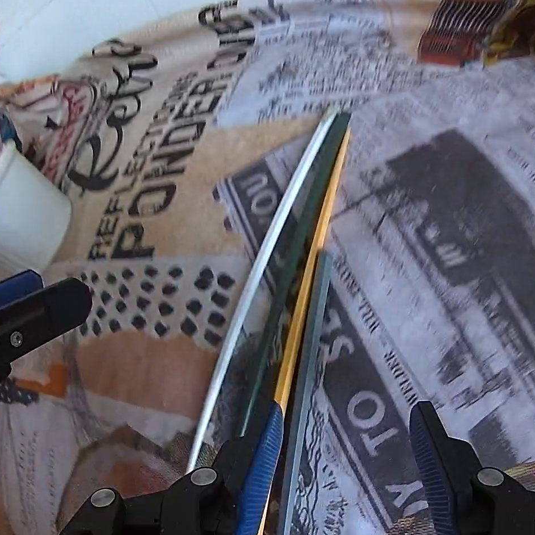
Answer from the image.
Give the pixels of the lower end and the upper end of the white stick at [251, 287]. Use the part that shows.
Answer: [189, 473] and [334, 108]
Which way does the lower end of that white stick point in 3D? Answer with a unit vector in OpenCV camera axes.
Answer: (-0.36, 0.89, -0.30)
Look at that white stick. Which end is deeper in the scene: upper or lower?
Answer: upper
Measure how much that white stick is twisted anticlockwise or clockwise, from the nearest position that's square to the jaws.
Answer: 19° clockwise
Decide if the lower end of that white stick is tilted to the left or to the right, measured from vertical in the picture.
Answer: left
